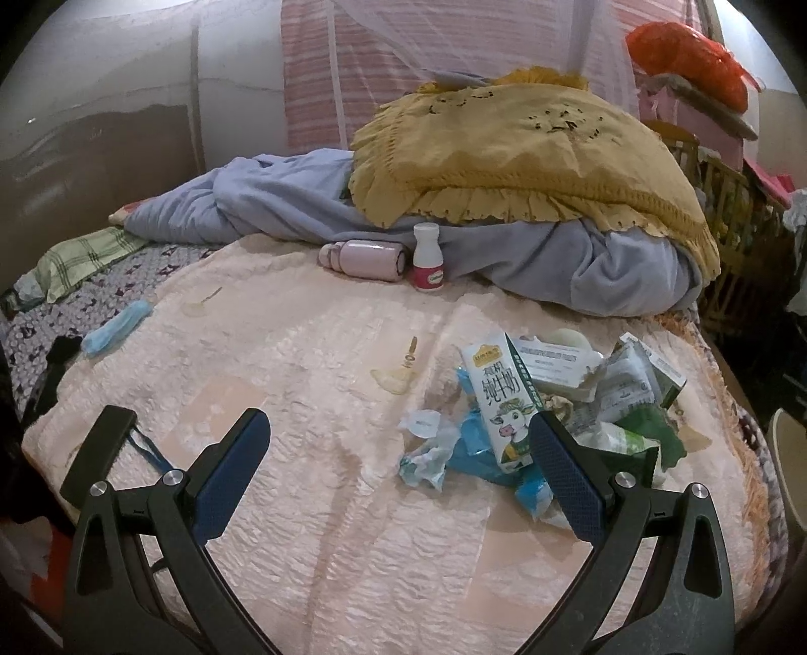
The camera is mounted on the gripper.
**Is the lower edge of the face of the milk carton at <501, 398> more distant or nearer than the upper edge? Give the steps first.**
Normal (right, down, forward): [-0.49, -0.61, -0.63]
Result: nearer

